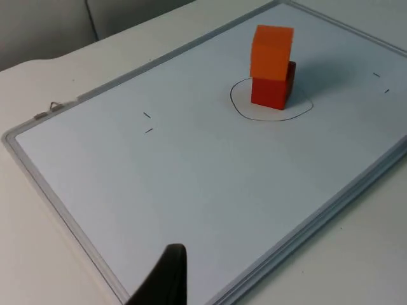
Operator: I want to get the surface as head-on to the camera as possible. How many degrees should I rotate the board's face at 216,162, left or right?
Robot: turn it right by 2°
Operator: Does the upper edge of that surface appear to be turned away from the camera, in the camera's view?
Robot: yes
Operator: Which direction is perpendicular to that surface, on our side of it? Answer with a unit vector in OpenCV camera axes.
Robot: x=-0.05, y=-0.68, z=-0.73
